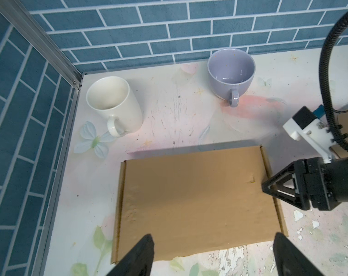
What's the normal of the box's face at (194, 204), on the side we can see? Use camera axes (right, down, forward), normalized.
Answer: [-0.19, -0.46, -0.86]
